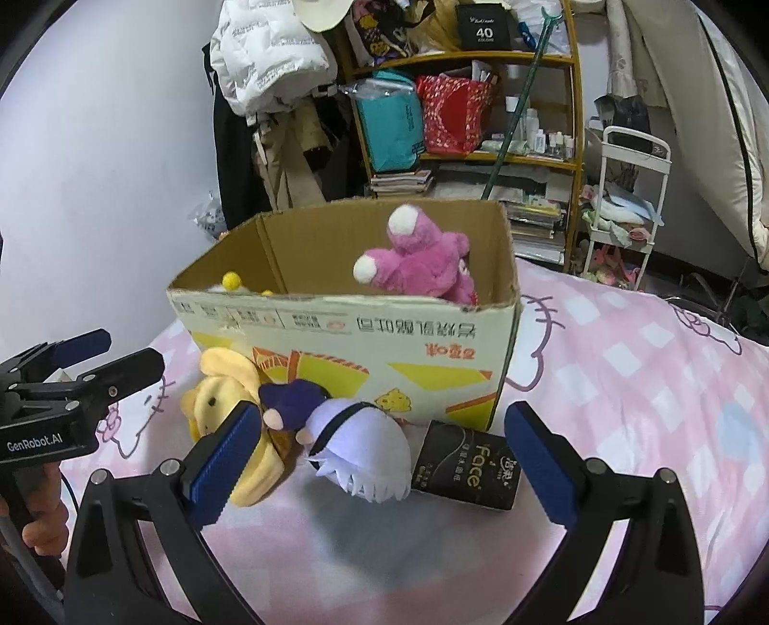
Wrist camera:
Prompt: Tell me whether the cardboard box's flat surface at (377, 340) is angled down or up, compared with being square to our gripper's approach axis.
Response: Down.

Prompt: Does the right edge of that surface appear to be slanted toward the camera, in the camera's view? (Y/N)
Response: Y

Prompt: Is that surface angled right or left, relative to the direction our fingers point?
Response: Left.

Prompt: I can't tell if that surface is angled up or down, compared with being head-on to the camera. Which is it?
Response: Down.

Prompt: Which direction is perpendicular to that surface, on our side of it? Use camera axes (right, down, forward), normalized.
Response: x=-0.25, y=0.65, z=-0.72

